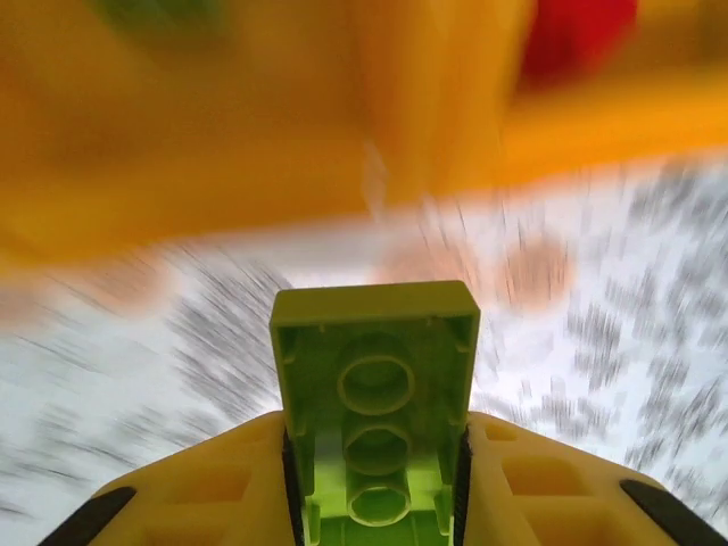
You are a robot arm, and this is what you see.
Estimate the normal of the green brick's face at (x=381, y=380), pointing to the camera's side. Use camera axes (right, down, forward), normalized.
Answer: [0.03, 0.44, -0.90]
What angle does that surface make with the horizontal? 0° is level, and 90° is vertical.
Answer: 13°
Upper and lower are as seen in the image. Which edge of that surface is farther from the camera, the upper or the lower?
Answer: Lower
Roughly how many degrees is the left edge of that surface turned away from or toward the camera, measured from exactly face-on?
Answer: 4° toward
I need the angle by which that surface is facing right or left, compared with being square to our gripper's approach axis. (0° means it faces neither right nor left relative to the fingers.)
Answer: 2° right
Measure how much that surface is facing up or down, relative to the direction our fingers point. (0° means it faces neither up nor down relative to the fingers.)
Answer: 0°
